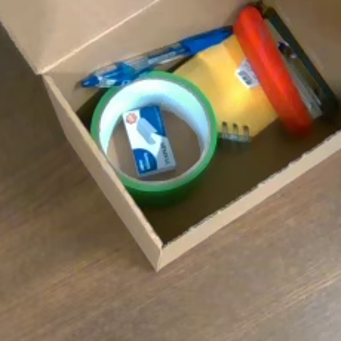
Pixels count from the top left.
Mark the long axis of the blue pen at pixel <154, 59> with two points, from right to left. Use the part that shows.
<231, 30> and <81, 87>

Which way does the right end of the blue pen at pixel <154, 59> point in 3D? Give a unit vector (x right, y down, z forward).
[0.75, -0.38, 0.54]

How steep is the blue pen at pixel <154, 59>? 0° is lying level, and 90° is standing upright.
22 deg

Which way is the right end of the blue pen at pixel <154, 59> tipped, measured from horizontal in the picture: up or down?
Up

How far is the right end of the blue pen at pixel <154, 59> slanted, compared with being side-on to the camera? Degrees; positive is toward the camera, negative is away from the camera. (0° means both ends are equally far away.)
-37

